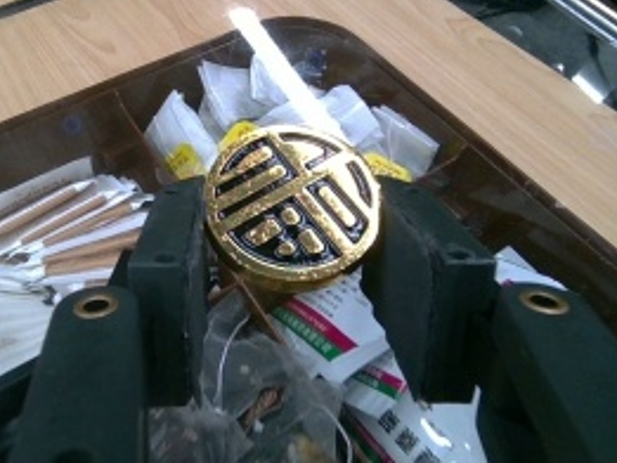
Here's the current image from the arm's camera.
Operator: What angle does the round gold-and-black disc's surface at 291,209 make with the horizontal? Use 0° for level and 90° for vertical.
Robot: 8°
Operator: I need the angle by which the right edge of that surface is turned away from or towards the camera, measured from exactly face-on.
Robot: 0°
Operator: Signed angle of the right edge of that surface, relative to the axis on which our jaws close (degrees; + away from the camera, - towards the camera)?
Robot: -5
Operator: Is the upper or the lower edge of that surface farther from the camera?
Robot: Upper
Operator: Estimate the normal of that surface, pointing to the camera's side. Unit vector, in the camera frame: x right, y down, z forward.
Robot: (0.04, -0.41, -0.91)
